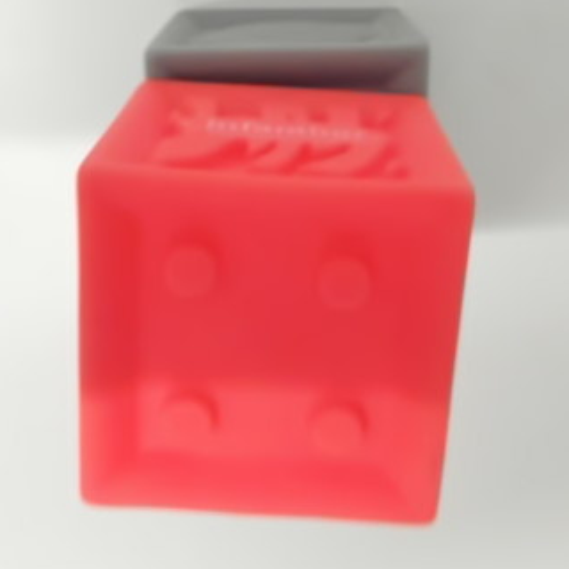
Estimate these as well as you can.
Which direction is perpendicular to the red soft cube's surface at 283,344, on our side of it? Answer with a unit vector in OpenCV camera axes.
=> (-0.02, 0.39, -0.92)
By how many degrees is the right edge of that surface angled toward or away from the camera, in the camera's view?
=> toward the camera by 1°
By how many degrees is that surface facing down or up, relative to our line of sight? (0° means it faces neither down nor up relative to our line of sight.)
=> down by 27°
